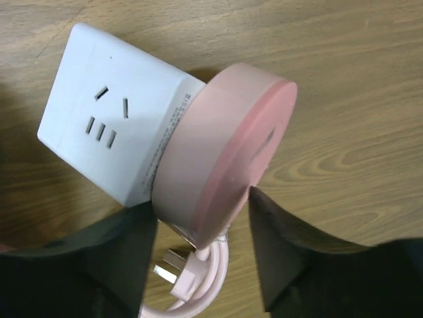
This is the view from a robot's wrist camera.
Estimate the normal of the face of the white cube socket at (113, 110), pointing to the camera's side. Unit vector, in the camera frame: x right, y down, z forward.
(-0.32, 0.07, -0.94)
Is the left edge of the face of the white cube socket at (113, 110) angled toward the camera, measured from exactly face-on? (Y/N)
N
